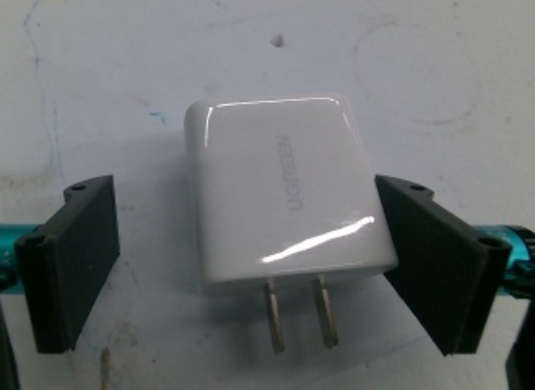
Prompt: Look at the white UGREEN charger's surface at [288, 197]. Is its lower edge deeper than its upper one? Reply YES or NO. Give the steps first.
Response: Normal (right, down, forward): [0.20, -0.38, -0.90]
Result: NO

